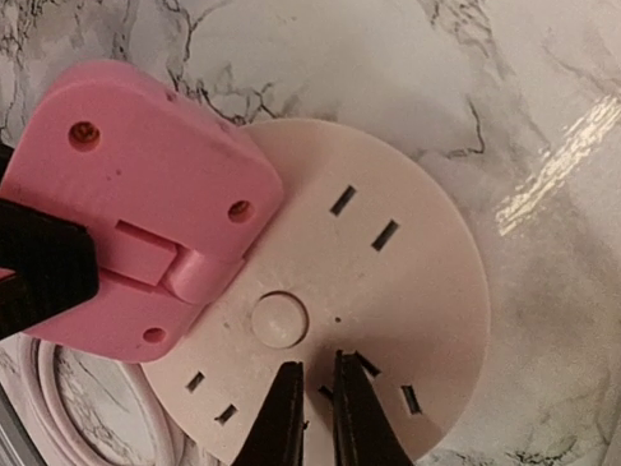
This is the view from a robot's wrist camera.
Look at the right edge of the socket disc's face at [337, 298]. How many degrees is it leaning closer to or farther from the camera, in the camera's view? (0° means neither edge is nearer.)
Closer by 14°.
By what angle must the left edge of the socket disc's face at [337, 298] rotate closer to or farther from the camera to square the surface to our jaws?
Turn it closer to the camera by 18°.
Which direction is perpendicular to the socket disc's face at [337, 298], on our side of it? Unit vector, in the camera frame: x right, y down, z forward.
(-0.30, 0.02, -0.95)
